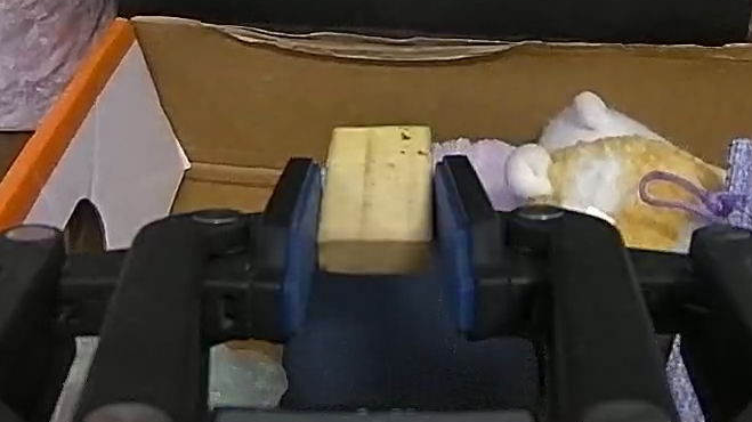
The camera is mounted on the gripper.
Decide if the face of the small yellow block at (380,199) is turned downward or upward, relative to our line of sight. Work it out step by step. Normal (right, down, forward): (-0.07, -0.71, -0.70)
Result: Upward
